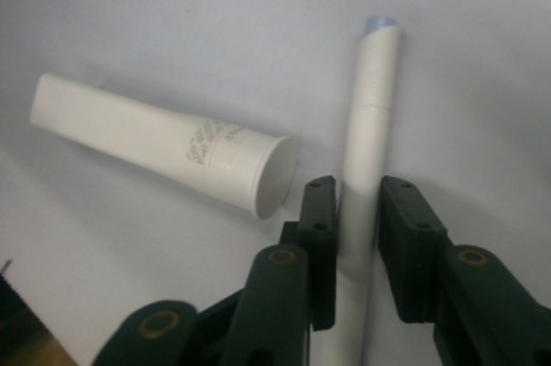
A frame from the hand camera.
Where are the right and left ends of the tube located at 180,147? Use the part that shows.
289,184 and 34,97
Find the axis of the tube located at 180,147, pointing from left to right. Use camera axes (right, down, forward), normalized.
(0.89, 0.31, -0.34)
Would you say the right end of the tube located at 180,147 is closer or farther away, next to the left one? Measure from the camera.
closer
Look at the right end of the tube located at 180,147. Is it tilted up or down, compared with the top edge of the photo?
down
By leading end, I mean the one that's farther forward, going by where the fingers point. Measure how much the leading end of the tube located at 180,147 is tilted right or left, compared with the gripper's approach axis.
72° left
